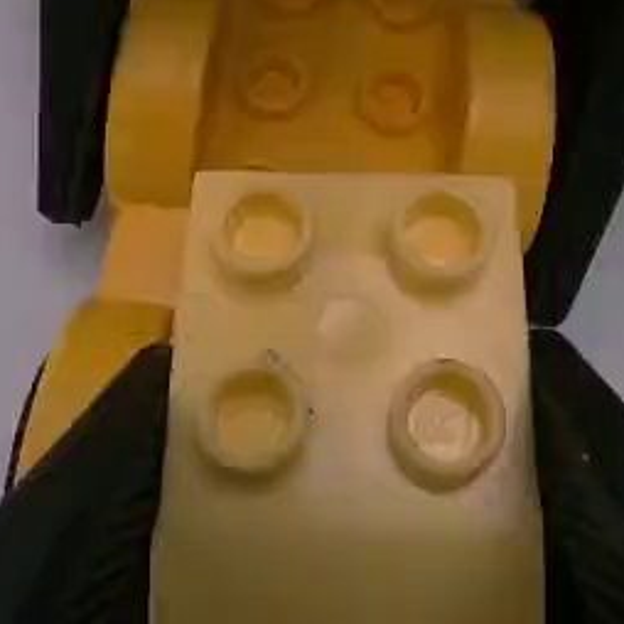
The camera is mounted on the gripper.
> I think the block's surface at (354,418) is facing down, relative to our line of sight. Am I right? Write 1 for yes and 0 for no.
0
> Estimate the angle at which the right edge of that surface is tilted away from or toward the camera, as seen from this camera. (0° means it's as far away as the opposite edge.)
0 deg
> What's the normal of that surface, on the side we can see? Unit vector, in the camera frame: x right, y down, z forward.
[-0.03, -0.24, -0.97]
